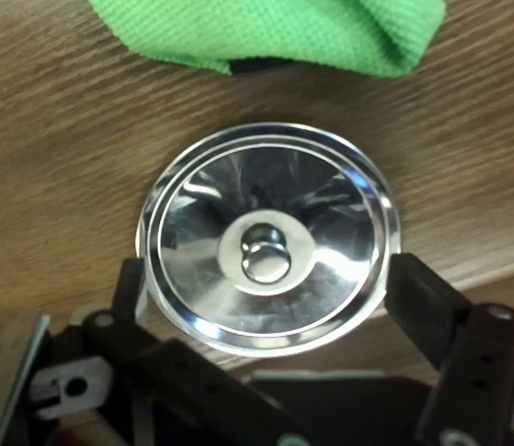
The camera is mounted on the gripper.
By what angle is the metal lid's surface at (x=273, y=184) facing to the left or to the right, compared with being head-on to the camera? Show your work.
Normal (right, down, forward): [0.04, 0.37, -0.93]
Result: 4 degrees right.

